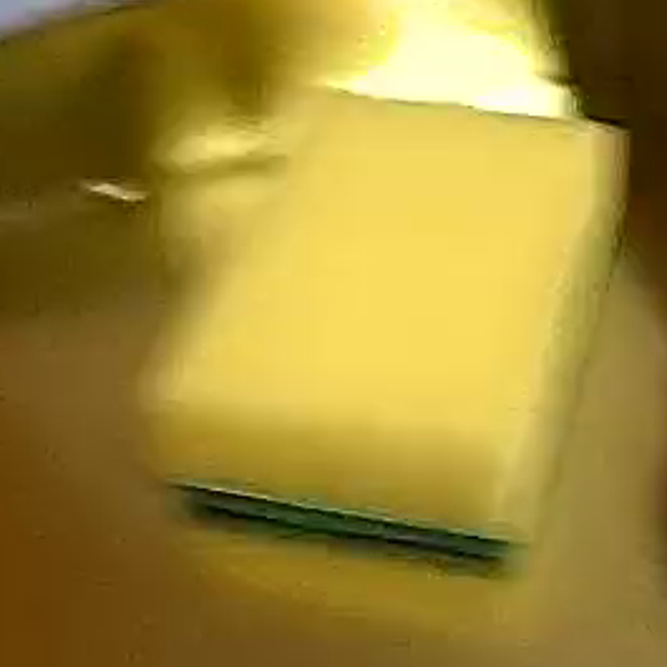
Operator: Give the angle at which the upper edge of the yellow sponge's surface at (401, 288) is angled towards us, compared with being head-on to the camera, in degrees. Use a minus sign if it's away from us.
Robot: -46
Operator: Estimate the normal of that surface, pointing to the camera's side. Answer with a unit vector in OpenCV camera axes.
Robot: (-0.08, -0.69, -0.72)
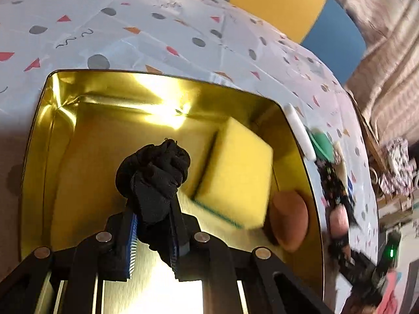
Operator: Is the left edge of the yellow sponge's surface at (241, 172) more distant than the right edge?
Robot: no
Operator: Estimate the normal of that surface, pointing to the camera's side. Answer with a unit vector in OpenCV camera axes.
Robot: (0.52, -0.38, -0.77)
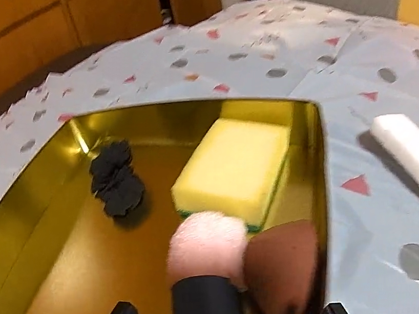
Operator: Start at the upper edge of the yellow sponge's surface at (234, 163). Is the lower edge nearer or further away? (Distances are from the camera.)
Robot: nearer
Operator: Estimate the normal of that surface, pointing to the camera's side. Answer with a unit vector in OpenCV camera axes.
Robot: (-0.14, -0.76, -0.63)
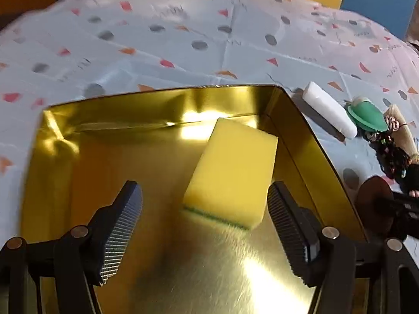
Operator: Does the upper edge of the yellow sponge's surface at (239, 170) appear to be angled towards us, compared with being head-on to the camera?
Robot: no
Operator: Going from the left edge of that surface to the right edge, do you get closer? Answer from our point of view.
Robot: no
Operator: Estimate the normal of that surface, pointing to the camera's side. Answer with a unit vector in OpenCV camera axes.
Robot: (0.16, -0.52, -0.84)
